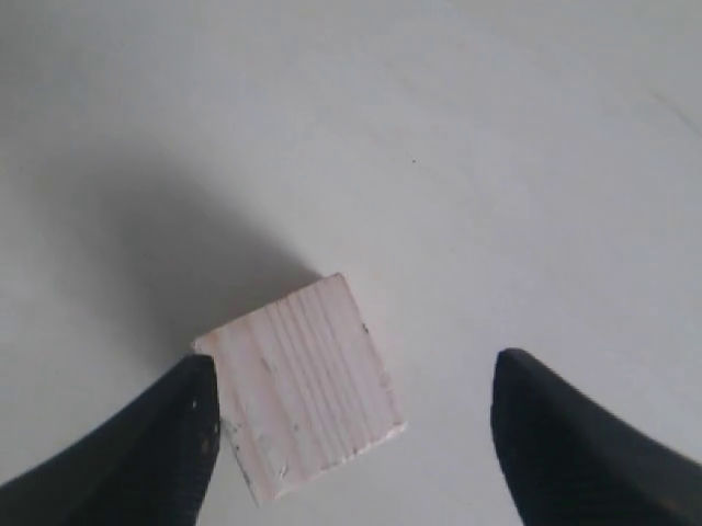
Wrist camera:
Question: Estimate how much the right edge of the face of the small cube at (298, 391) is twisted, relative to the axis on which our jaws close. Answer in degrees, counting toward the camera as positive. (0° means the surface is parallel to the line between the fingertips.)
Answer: -5

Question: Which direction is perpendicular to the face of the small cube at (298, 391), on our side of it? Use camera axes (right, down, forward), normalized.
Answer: x=0.12, y=-0.11, z=-0.99

